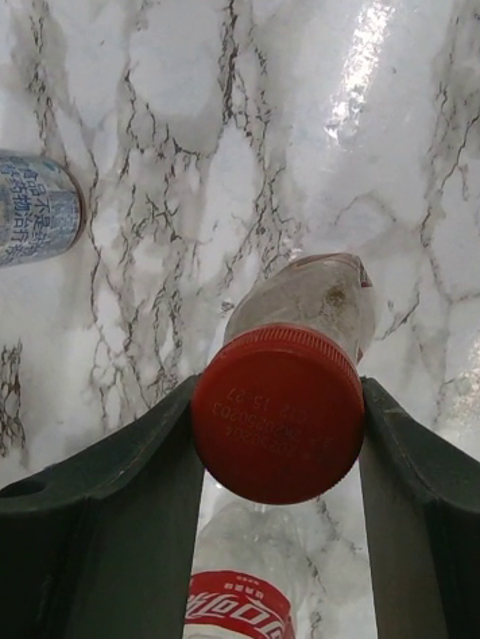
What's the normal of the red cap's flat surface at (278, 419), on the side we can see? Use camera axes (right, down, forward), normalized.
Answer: x=-0.16, y=0.21, z=-0.96
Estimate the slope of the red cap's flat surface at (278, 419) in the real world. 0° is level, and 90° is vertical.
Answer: 4 deg.
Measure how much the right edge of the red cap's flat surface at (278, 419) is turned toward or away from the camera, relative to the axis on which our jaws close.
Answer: 2 deg toward the camera.
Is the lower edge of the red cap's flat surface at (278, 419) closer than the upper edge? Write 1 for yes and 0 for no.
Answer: 0
